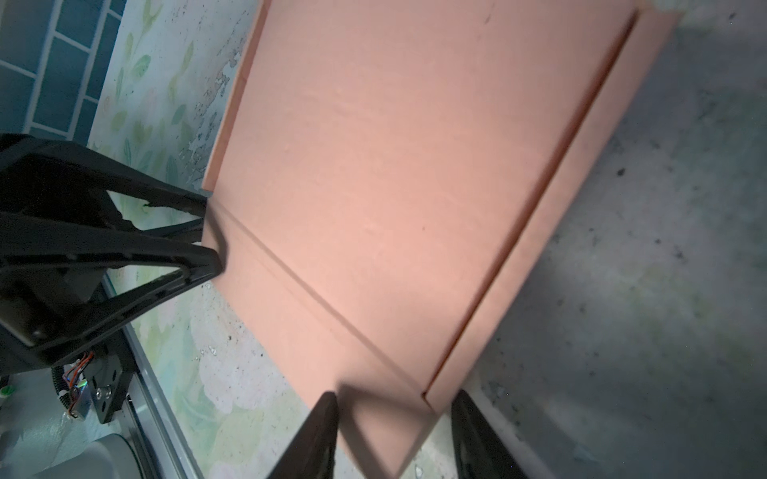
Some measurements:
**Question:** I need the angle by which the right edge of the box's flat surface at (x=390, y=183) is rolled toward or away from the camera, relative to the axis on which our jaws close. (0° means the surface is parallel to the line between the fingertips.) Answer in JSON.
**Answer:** {"direction": "toward", "degrees": 32}

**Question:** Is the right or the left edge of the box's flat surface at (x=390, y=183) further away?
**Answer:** the left edge

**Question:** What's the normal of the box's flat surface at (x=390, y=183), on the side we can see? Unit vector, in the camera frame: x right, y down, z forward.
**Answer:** (-0.55, -0.07, -0.83)

